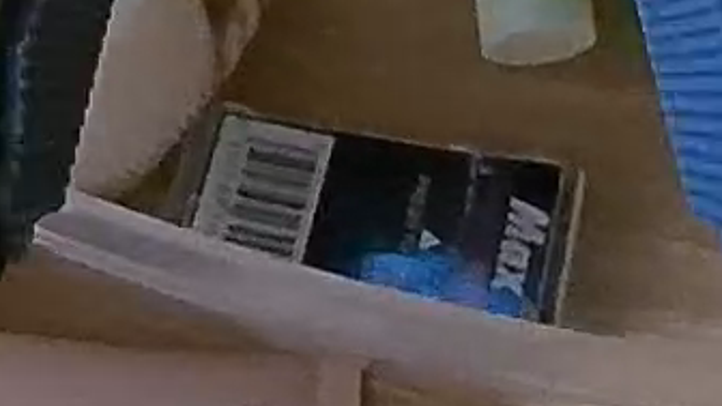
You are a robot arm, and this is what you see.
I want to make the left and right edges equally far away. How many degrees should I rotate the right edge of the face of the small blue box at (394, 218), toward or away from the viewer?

turn it away from the viewer by 5°

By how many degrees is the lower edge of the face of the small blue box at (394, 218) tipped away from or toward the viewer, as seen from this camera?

toward the viewer by 12°

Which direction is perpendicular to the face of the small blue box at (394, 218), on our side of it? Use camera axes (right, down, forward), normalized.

[-0.11, -0.22, -0.97]

